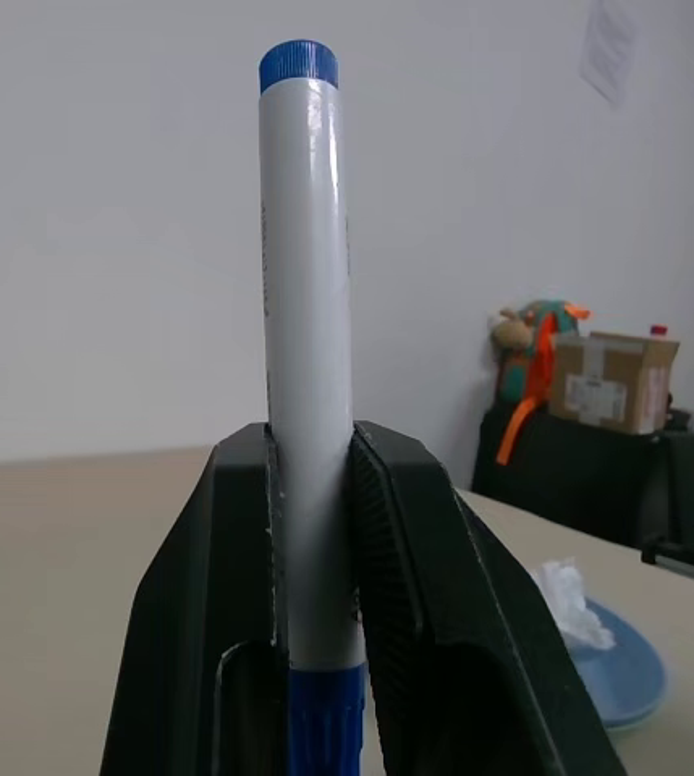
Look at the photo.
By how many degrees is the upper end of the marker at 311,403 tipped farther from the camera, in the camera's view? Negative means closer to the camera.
4
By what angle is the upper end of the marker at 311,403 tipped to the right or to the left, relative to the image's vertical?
left by 3 deg
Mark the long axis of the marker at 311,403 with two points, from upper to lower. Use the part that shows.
293,41 and 329,775
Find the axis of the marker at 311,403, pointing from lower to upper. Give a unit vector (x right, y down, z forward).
x=-0.05, y=-1.00, z=0.08
